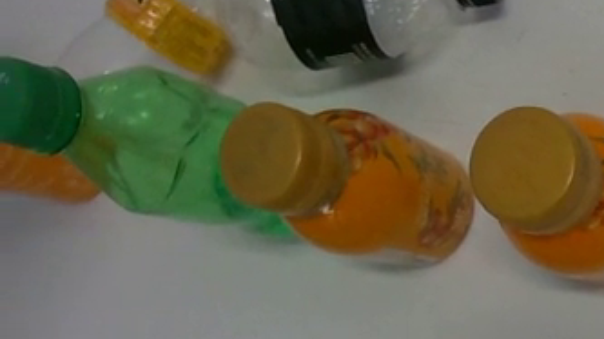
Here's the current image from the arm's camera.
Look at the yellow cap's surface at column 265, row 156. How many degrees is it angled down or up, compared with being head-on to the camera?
up by 16°
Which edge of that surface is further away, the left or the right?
left
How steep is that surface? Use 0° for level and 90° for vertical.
4°
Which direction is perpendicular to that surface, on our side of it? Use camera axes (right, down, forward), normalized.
x=-0.56, y=-0.21, z=-0.80
